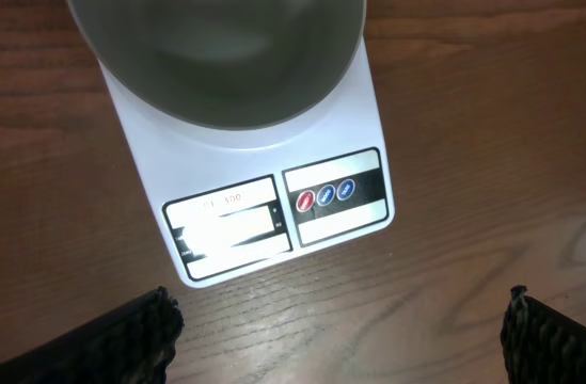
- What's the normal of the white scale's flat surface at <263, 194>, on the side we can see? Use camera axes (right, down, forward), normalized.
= (0.18, 0.24, -0.95)
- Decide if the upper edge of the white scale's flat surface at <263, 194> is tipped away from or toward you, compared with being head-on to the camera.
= Toward me
